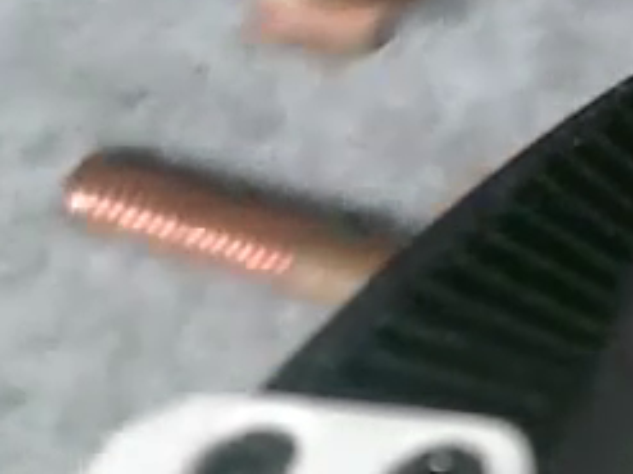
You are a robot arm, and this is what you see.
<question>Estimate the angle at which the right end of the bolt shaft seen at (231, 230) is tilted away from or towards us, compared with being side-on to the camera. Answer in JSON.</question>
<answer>{"direction": "towards", "degrees": 8}</answer>
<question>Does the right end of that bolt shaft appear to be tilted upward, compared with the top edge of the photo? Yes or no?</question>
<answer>no</answer>
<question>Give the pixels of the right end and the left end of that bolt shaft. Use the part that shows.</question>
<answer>(383, 279) and (69, 175)</answer>
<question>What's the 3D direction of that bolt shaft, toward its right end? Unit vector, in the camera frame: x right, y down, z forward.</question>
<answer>(0.93, 0.37, -0.08)</answer>
